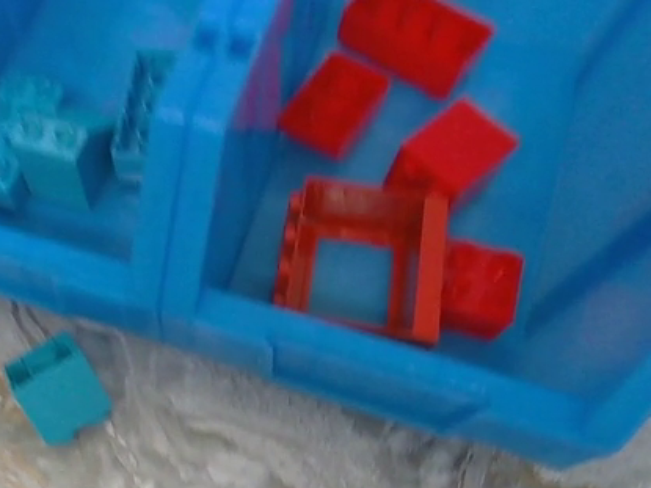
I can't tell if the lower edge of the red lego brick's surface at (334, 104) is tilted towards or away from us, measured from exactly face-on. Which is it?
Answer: towards
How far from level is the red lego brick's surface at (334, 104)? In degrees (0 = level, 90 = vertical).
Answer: 9°
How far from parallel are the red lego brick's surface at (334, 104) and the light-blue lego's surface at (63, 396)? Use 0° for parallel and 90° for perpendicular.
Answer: 38°
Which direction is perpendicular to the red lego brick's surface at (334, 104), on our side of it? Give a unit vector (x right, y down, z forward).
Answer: [0.18, -0.37, -0.91]
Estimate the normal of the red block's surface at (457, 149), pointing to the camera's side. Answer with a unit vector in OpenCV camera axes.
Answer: [0.19, -0.49, -0.85]
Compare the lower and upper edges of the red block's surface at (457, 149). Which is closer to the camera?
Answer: lower
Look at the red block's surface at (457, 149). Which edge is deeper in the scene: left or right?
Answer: right
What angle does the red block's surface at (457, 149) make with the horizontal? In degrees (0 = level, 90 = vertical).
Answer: 2°
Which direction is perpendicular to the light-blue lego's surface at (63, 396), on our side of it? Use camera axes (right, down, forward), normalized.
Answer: [0.51, 0.20, -0.84]
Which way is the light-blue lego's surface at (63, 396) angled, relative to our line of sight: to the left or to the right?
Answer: right
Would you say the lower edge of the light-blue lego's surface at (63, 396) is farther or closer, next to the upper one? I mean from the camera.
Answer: farther
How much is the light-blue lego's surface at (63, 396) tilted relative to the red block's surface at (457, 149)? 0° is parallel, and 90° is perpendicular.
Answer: 44°
